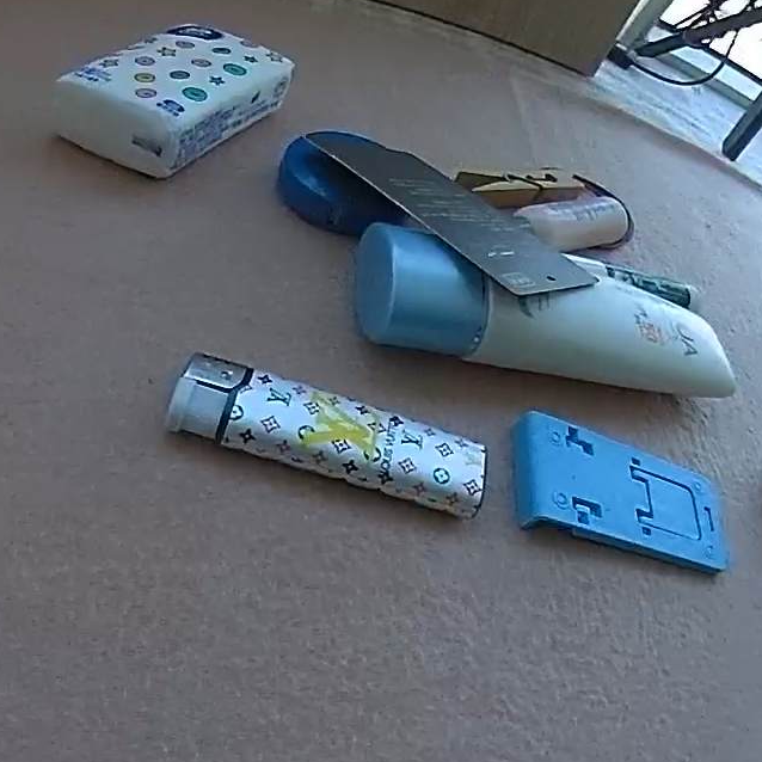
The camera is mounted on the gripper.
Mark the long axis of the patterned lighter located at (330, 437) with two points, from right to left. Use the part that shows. (485, 489) and (174, 390)
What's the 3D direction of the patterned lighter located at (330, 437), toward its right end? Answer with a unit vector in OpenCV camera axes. x=0.93, y=0.33, z=0.14
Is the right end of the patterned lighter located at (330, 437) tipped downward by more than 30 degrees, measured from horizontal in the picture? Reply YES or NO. NO
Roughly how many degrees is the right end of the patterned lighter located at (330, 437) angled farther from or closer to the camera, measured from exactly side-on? farther from the camera by 6 degrees
